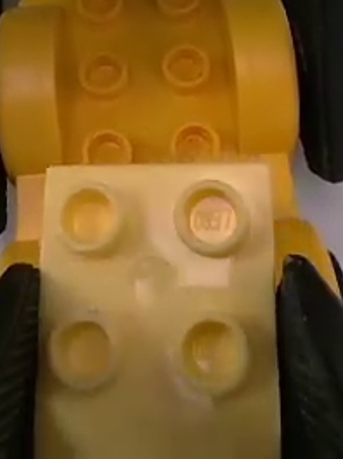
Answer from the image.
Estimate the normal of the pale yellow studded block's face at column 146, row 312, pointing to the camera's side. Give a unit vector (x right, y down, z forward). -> x=-0.04, y=-0.19, z=-0.98
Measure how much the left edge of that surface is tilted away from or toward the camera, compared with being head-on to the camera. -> 4° away
